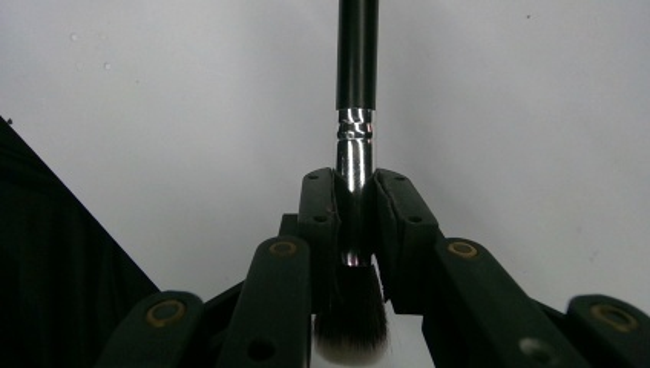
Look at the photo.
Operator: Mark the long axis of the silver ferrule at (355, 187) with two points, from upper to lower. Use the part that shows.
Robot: (355, 109) and (355, 265)
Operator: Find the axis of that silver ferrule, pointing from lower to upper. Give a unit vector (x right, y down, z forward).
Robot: x=-0.02, y=-0.98, z=-0.18
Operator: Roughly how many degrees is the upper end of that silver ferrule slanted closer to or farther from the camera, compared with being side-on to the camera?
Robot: 12 degrees closer to the camera
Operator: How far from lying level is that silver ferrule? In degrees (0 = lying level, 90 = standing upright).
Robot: 8 degrees
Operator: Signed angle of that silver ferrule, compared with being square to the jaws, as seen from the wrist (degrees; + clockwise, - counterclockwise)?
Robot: -1
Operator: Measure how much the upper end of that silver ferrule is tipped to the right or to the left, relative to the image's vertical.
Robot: 0 degrees
